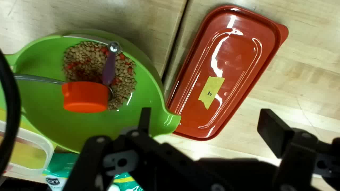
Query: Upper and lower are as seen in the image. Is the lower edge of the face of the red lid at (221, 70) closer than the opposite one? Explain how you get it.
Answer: Normal (right, down, forward): [-0.03, 0.58, -0.81]
Result: no
